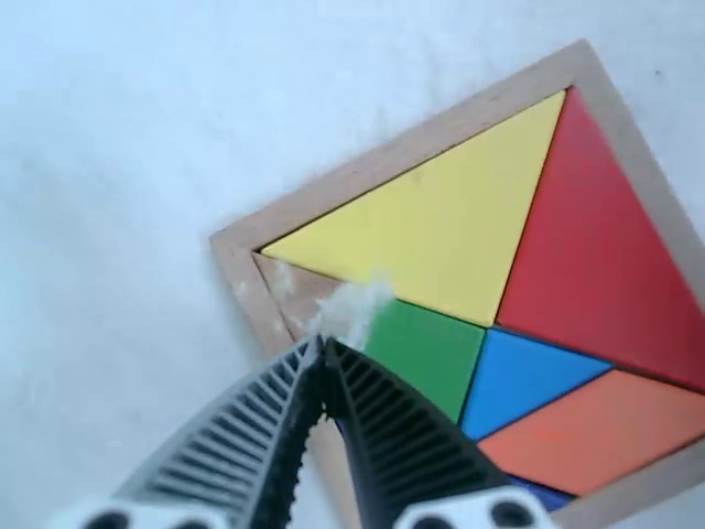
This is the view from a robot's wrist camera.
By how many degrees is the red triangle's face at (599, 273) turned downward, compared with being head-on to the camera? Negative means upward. -3
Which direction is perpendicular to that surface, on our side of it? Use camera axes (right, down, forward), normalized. x=-0.11, y=-0.07, z=-0.99
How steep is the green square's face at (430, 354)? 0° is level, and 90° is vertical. 2 degrees
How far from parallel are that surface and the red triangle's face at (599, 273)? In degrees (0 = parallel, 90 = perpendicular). 3 degrees
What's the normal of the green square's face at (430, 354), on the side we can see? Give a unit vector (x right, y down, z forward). x=-0.15, y=-0.04, z=-0.99
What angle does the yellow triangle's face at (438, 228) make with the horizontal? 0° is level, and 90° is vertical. 1 degree
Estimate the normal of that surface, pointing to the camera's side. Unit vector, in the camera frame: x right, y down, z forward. x=-0.12, y=-0.07, z=-0.99
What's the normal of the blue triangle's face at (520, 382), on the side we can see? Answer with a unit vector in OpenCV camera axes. x=-0.10, y=-0.05, z=-0.99
